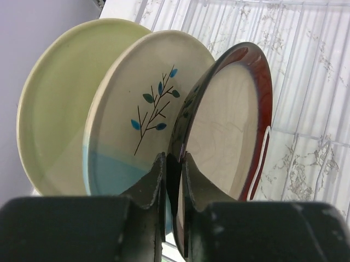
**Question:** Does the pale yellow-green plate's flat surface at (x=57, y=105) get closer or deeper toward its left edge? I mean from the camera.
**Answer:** closer

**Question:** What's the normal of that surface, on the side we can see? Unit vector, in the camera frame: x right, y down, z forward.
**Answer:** [0.80, 0.20, -0.57]

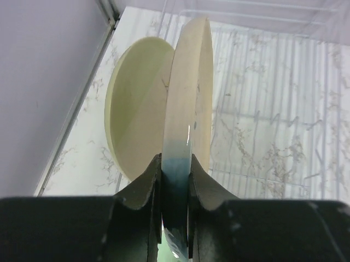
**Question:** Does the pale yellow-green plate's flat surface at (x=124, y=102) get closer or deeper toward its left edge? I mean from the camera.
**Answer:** closer

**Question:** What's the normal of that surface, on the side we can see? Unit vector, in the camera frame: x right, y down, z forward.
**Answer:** [0.88, 0.13, -0.46]

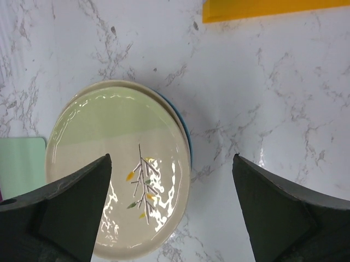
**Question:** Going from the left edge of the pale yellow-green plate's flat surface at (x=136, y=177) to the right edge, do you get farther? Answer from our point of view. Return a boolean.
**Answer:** false

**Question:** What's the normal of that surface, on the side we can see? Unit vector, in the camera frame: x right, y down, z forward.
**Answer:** [-0.36, -0.09, -0.93]

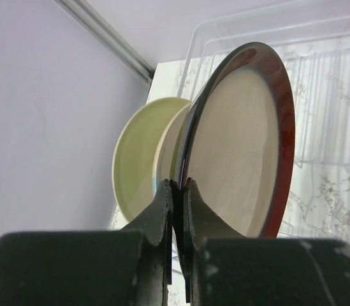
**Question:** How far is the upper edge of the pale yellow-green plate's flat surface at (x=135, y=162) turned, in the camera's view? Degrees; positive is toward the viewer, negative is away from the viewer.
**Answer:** 2

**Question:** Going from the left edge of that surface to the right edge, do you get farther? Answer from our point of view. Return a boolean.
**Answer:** true

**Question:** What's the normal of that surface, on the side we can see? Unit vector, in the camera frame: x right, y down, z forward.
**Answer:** [0.65, 0.00, -0.76]

